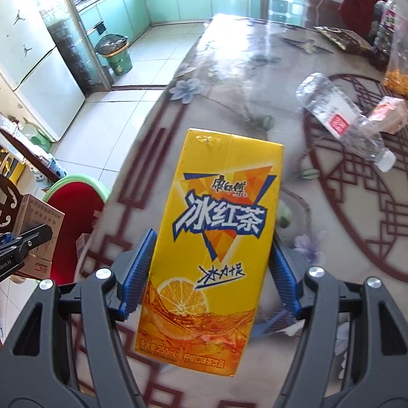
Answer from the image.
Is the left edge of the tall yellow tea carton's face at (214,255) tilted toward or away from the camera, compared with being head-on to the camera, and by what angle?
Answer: 1 deg away from the camera
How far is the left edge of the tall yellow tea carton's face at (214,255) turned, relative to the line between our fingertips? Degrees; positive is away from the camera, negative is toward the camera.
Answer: 2
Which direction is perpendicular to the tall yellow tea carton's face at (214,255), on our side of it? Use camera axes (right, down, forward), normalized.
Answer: x=-0.06, y=-0.20, z=-0.98
